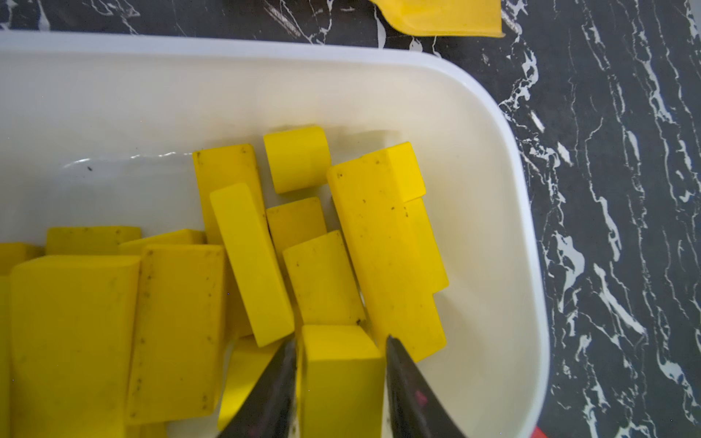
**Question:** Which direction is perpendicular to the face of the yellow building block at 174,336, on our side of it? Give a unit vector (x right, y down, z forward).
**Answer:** (0.27, -0.08, -0.96)

